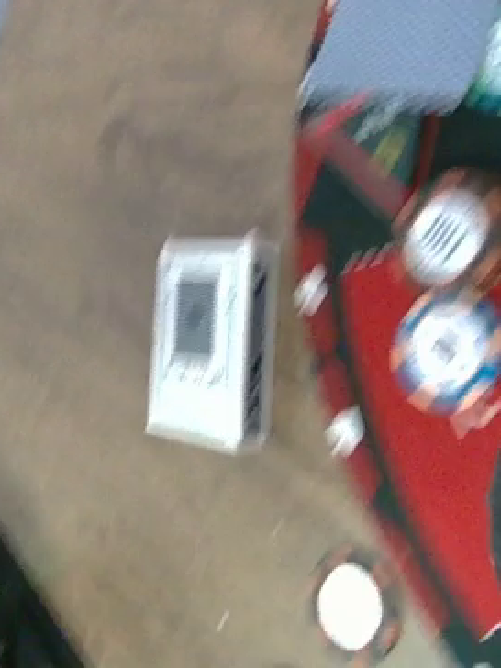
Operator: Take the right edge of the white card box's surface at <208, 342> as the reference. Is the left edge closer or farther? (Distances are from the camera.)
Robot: Farther.
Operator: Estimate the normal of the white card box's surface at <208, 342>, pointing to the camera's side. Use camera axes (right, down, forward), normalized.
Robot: (-0.70, -0.03, -0.72)
